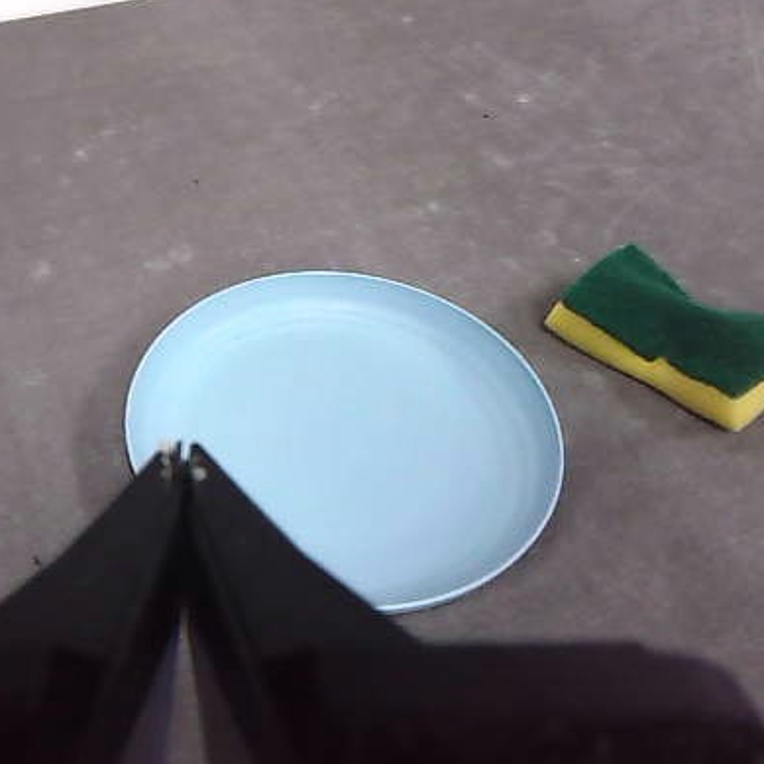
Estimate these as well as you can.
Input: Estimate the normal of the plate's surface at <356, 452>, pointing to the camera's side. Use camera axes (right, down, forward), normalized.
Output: [0.10, -0.65, -0.75]
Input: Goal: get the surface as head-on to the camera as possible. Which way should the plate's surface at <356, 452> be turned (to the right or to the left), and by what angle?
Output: Turn it 6° to the left
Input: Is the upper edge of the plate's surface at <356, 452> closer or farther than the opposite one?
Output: Farther
